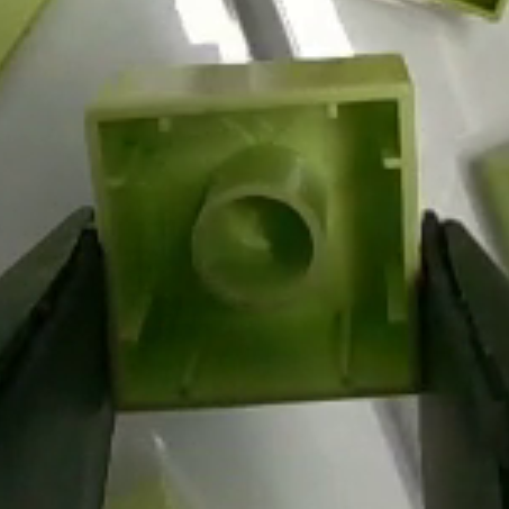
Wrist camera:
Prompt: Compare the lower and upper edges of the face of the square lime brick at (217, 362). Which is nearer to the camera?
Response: the upper edge

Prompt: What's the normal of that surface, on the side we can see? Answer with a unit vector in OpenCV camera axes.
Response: (0.01, 0.19, -0.98)

